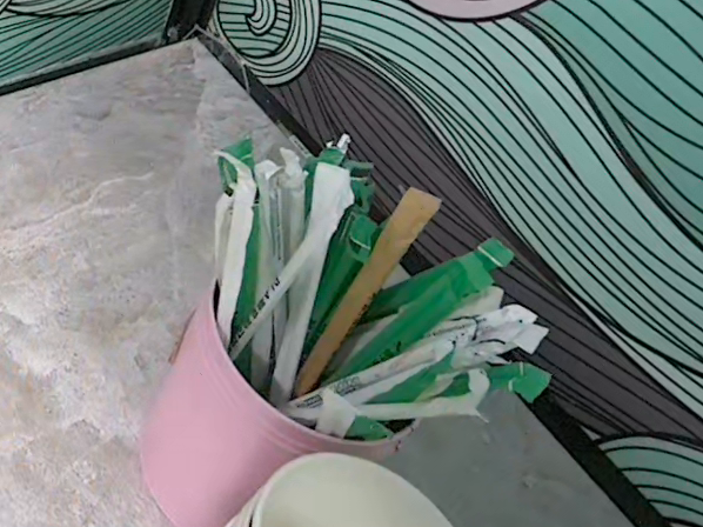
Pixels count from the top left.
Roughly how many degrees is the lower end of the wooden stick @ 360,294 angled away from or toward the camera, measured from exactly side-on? away by 25°
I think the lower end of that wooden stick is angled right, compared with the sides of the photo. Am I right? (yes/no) no
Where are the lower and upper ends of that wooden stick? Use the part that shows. 296,394 and 426,191
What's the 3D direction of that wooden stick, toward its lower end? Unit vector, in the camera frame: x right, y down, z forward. (-0.48, 0.78, 0.40)
